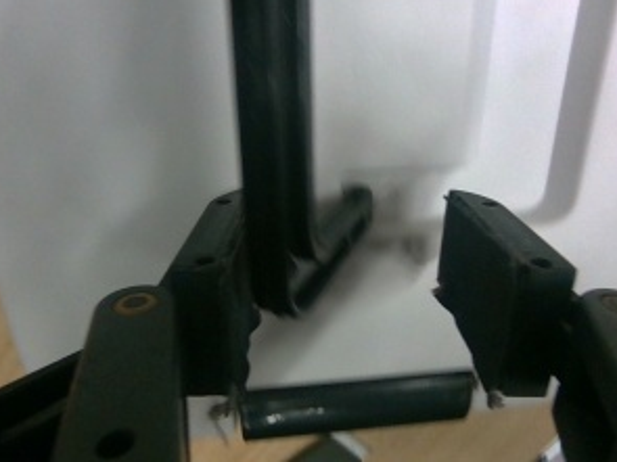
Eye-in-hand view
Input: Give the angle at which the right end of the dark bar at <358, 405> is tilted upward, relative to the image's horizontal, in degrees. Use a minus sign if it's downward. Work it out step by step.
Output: Ends: right <477, 391>; left <242, 418>
Result: 7
